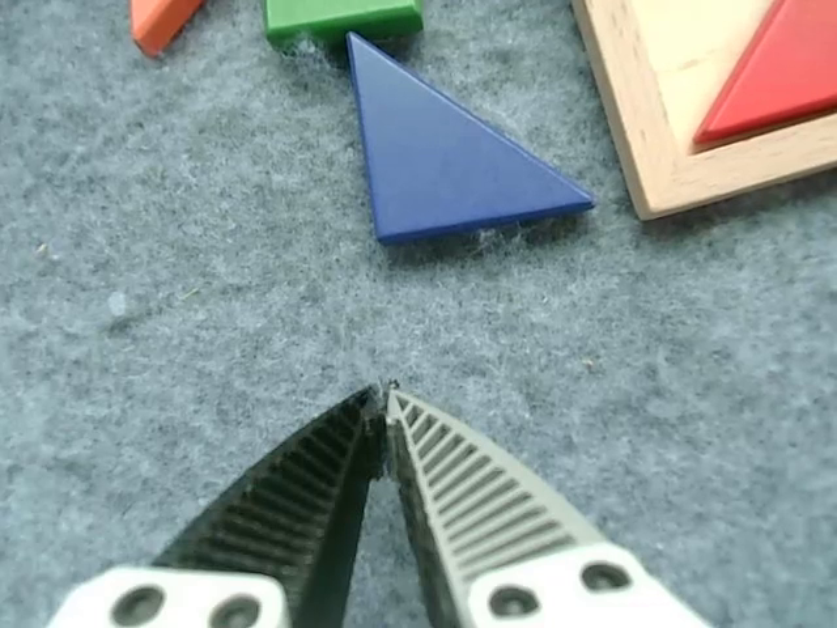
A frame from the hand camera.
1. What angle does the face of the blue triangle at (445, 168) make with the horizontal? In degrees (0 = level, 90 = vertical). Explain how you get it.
Normal (right, down, forward): (-0.09, -0.06, -0.99)
Up: (-0.09, -0.05, -0.99)
Result: 0°
